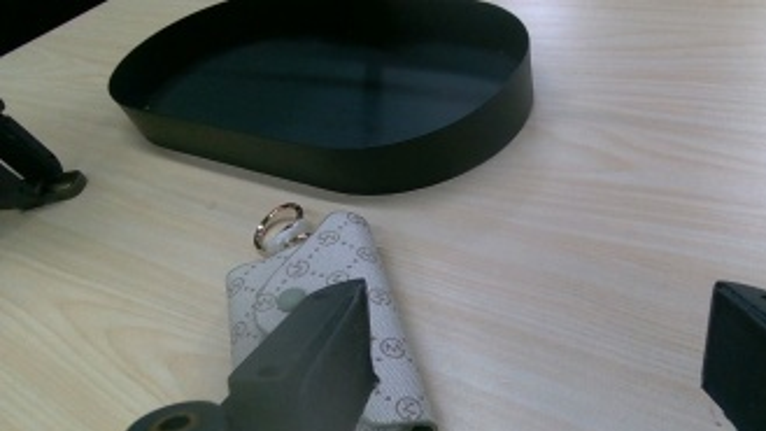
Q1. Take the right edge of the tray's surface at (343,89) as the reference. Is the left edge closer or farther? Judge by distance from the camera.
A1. farther

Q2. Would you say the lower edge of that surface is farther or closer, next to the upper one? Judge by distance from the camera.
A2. closer

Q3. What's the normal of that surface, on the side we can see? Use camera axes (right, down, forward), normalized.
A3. x=-0.32, y=-0.69, z=-0.65

